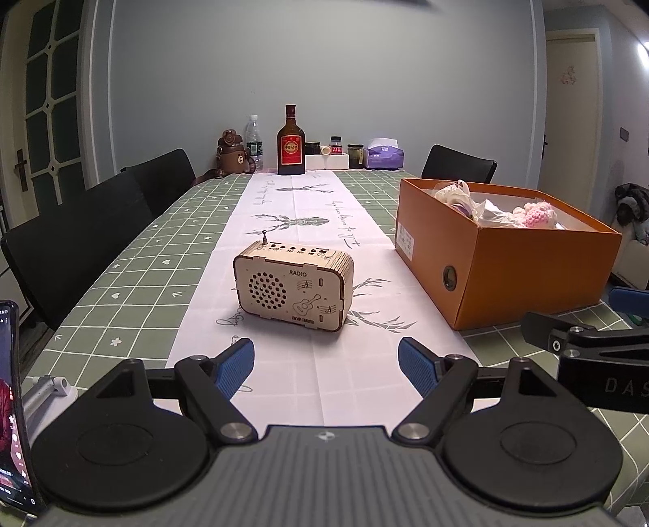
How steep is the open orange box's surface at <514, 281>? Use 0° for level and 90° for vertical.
89 deg
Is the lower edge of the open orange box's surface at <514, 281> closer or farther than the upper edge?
Farther
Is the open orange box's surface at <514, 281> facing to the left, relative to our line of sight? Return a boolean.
False
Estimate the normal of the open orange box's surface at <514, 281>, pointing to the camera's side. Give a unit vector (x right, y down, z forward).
[0.10, 0.45, -0.89]
